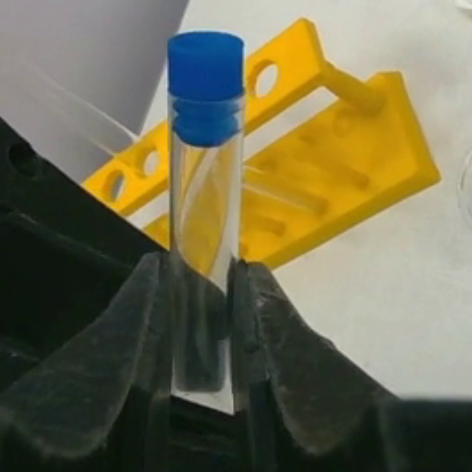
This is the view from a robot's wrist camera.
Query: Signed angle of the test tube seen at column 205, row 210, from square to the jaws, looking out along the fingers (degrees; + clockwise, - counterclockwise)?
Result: 2
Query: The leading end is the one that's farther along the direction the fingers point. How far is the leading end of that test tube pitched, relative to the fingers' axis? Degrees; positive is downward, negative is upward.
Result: -60
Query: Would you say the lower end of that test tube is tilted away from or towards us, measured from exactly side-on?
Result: away
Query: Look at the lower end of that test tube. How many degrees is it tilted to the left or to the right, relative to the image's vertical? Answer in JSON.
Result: {"direction": "left", "degrees": 2}
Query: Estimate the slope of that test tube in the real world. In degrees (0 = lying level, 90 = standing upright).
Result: 27°
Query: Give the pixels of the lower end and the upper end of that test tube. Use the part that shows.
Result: column 200, row 391 and column 211, row 32
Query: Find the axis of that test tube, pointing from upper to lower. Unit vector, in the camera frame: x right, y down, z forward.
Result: [-0.04, 0.91, 0.41]
